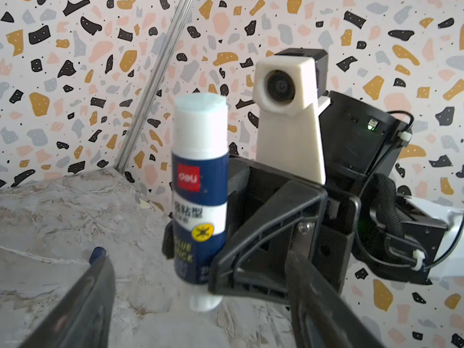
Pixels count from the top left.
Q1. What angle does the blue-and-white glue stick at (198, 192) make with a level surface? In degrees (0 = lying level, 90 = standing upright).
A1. 66 degrees

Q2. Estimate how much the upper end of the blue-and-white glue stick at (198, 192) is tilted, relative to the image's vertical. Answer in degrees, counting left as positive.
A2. -2

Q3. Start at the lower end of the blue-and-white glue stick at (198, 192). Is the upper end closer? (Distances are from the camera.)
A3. yes

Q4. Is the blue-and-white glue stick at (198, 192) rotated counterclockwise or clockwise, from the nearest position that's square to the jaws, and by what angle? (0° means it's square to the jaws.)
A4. 2 degrees clockwise

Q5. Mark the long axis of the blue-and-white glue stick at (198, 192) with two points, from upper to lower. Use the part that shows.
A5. (201, 93) and (194, 311)

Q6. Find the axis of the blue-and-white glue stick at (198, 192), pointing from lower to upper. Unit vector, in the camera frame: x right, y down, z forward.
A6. (0.07, -0.91, -0.42)

